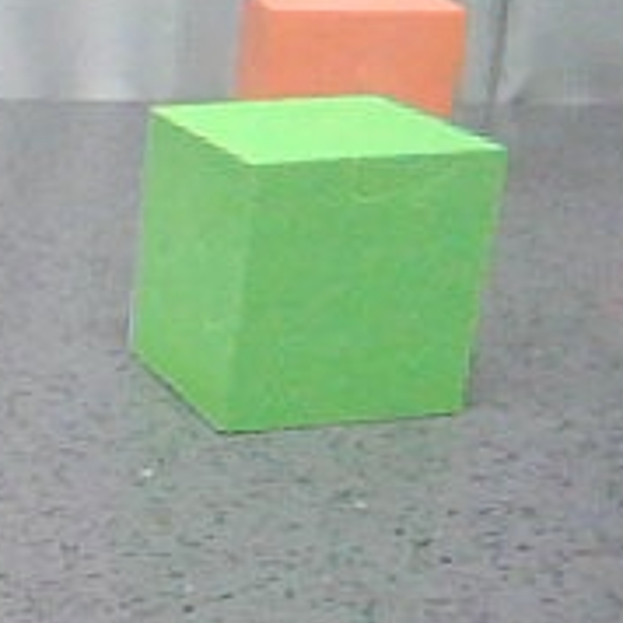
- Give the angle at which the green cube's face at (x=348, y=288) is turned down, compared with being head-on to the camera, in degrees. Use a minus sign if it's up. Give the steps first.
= Normal (right, down, forward): (0.43, 0.31, -0.85)
Result: 20
